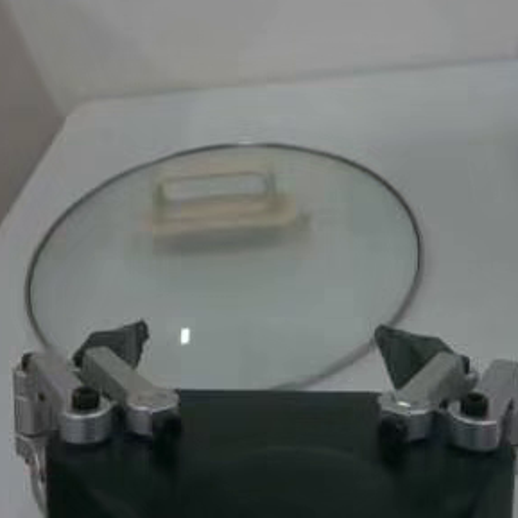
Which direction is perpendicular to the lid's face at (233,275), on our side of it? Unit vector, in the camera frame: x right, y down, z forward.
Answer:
[-0.10, -0.74, -0.67]
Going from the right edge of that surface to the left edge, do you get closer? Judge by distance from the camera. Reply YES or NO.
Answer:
NO
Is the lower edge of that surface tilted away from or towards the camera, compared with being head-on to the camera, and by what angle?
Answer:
towards the camera by 47°
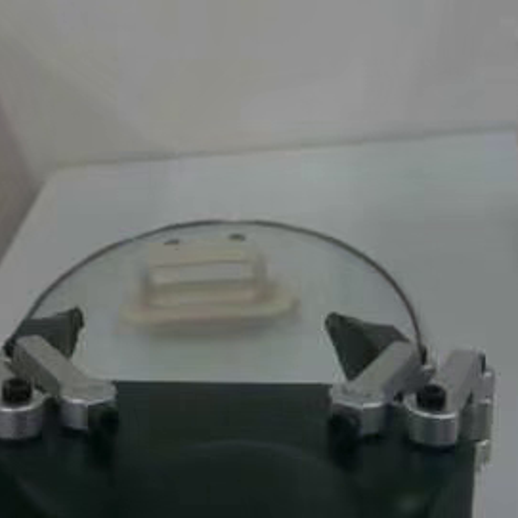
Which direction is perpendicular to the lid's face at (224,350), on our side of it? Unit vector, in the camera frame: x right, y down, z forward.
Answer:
[-0.06, -0.79, -0.61]
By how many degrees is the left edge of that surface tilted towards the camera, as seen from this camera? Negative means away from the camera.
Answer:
-7
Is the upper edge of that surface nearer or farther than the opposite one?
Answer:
farther
